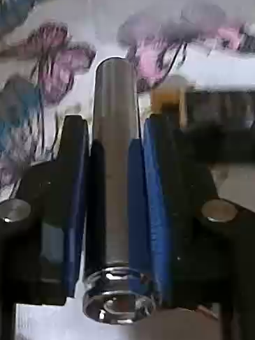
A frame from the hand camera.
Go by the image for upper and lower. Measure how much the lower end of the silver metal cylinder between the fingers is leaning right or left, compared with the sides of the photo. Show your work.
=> Ends: lower <119, 323>; upper <113, 58>
Result: Right by 1°
